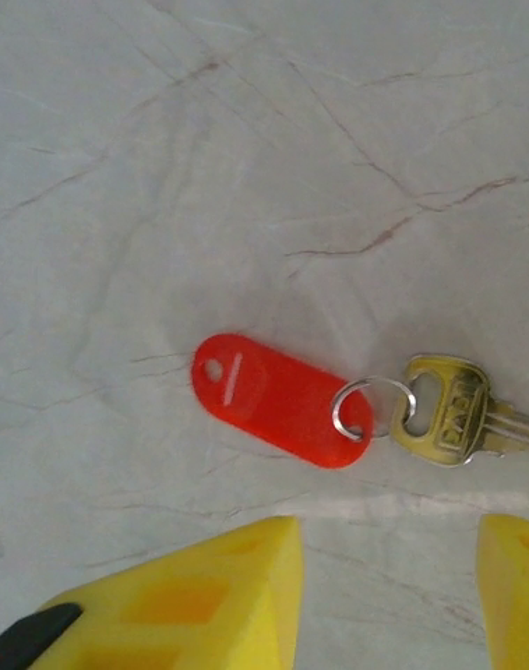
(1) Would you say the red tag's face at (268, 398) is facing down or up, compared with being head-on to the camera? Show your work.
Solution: Normal (right, down, forward): [-0.47, 0.11, -0.88]
Result: Down
